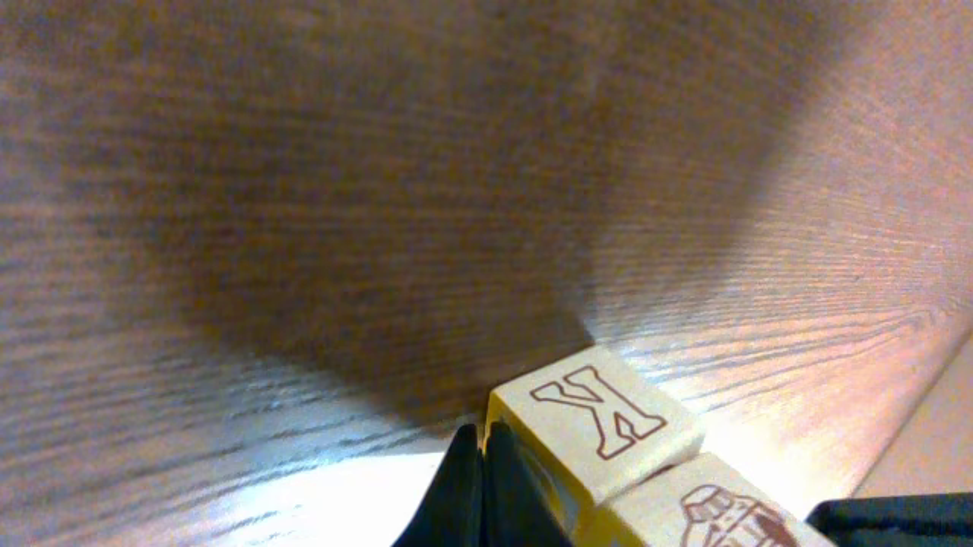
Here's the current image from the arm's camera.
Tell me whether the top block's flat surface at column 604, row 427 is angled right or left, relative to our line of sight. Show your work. Normal (right, down, forward): x=0.09, y=-0.83, z=-0.55
Result: Right
